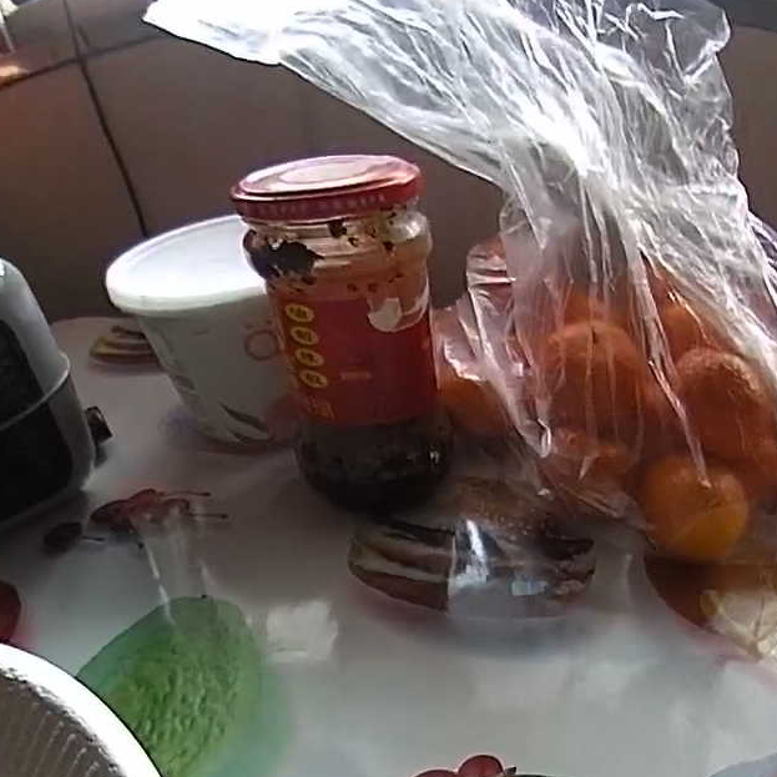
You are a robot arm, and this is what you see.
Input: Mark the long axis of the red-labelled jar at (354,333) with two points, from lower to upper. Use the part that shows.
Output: (375,513) and (324,156)
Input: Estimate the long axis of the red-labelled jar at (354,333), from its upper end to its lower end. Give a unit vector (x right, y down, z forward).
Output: (0.06, 0.88, 0.48)
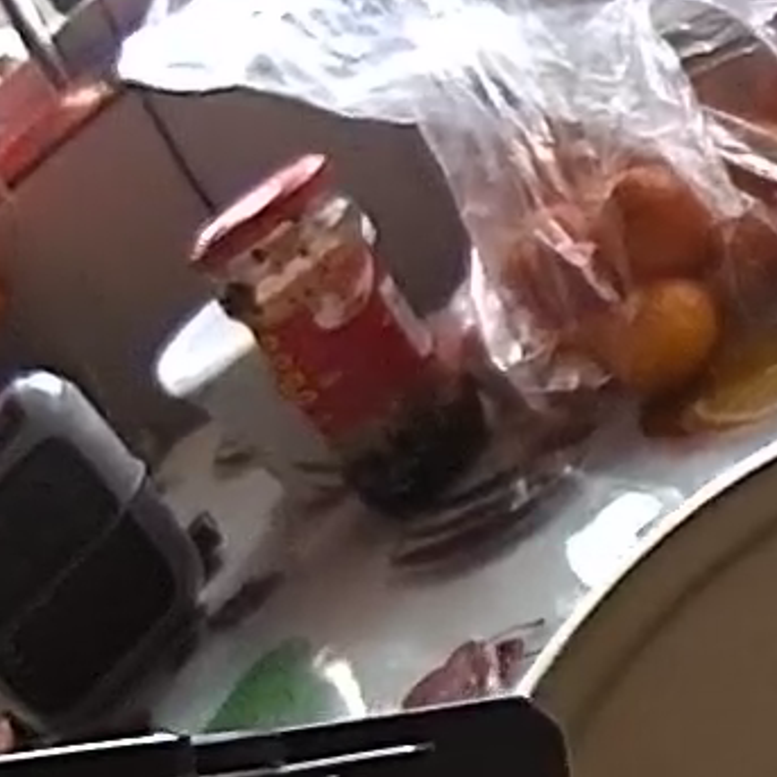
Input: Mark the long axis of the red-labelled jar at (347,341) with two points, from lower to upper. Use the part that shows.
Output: (454,487) and (245,192)
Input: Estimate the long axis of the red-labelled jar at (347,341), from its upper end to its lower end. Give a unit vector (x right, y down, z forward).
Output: (0.59, 0.75, 0.29)
